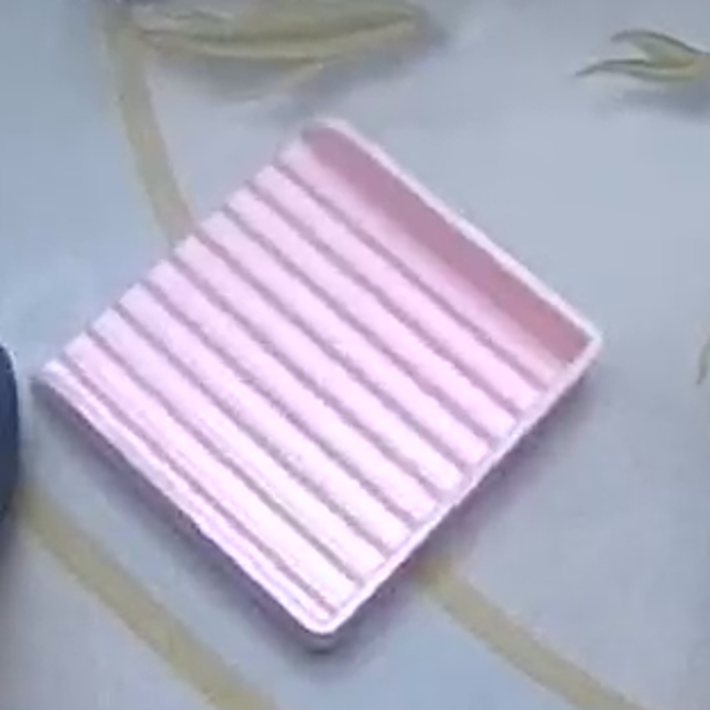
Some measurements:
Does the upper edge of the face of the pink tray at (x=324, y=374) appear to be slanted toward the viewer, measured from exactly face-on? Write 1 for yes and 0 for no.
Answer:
0
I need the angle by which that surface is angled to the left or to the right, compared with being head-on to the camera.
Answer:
0 deg
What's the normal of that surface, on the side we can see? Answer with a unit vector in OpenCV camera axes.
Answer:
x=0.01, y=-0.37, z=-0.93
